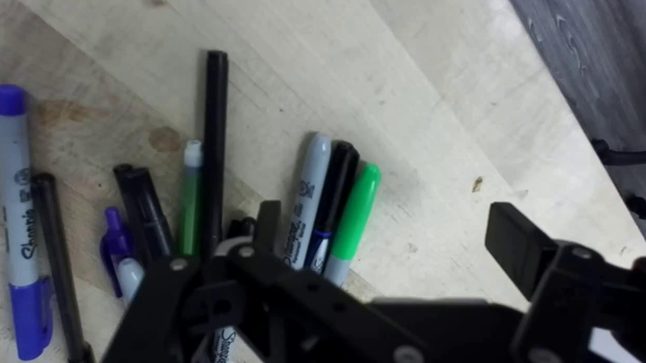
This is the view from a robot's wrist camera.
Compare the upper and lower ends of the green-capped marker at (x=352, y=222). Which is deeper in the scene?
lower
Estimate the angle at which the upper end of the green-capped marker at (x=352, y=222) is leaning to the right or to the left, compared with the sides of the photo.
right by 20°
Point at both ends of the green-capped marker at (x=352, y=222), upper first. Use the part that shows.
(x=374, y=163) and (x=330, y=283)
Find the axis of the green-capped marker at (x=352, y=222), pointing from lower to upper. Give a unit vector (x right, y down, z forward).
x=0.27, y=-0.88, z=-0.39
